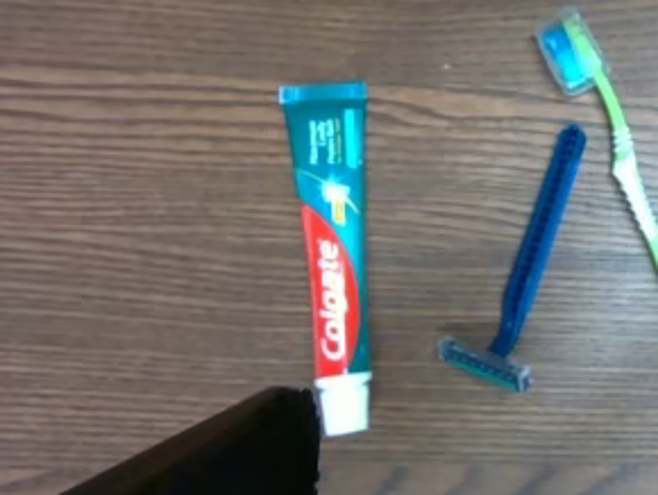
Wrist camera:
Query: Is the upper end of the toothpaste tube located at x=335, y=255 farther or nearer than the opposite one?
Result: Farther
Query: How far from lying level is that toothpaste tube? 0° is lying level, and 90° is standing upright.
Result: 6 deg
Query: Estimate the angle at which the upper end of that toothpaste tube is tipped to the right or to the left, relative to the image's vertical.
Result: 5 deg left
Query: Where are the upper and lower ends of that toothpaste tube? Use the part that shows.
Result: x=321, y=83 and x=349, y=432
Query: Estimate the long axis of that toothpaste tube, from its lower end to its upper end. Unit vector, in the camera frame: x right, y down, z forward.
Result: x=-0.09, y=-0.98, z=0.20
